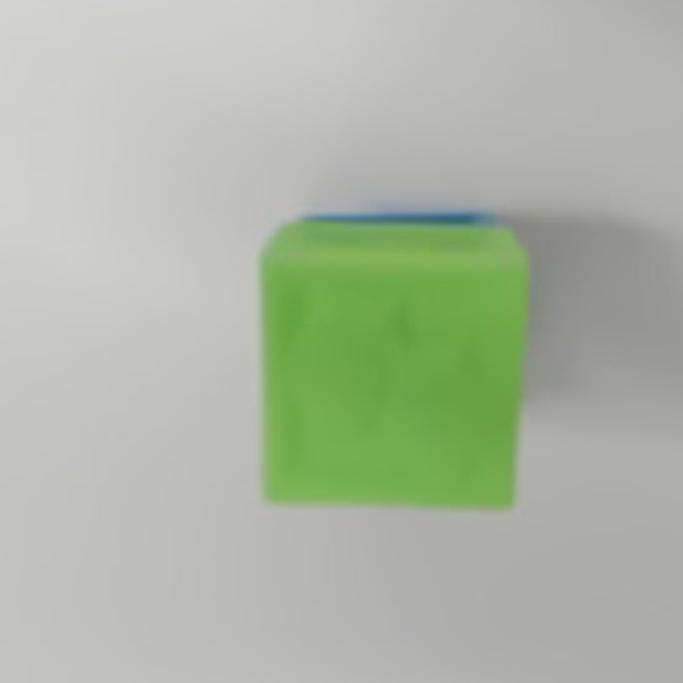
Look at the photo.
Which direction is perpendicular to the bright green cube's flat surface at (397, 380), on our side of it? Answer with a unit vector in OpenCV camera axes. x=-0.07, y=0.16, z=-0.98
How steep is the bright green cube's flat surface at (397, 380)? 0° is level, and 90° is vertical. 1°
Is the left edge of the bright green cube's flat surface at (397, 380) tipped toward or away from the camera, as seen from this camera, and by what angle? away by 1°
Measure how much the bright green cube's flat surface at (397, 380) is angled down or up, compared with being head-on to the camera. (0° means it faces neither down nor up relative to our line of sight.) down by 11°
